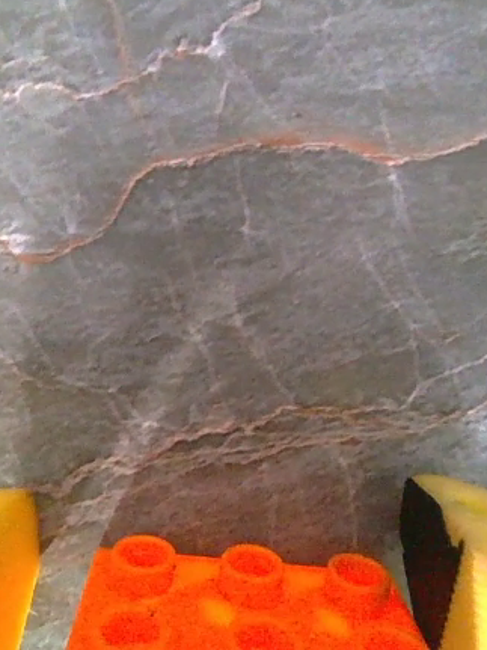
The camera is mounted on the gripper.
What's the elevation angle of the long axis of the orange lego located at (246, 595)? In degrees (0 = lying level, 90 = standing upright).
3 degrees.
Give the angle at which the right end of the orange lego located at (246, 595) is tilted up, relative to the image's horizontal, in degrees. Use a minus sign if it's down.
-4
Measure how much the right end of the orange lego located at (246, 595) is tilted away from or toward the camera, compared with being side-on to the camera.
4 degrees away.
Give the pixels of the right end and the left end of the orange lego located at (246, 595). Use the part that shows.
(422, 608) and (77, 582)
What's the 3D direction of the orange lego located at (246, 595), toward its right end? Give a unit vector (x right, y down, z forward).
x=1.00, y=0.07, z=0.04
